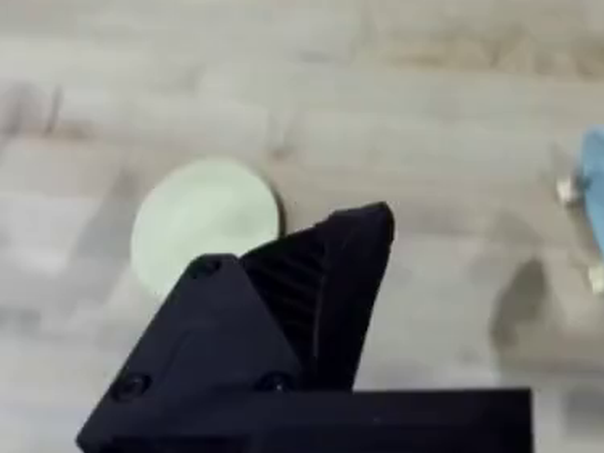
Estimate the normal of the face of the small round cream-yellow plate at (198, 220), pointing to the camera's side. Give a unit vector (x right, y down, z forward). (-0.46, -0.14, -0.88)
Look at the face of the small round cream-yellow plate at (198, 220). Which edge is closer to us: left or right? right
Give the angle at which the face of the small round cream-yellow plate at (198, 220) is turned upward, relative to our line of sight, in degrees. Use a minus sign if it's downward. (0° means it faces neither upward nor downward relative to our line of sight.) 11
